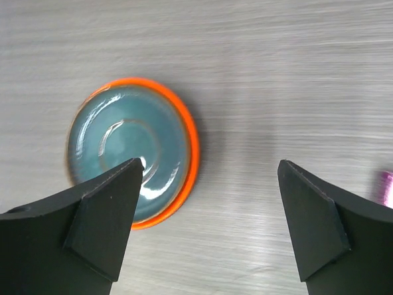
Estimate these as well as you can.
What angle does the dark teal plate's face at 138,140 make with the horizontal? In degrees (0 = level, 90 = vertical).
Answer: 4°
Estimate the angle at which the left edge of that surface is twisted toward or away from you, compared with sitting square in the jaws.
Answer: away by 14°
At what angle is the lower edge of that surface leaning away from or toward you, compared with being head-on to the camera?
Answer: toward by 6°
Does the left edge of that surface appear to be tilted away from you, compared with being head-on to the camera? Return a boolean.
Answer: true
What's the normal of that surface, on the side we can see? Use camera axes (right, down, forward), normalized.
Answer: [-0.30, -0.06, -0.95]
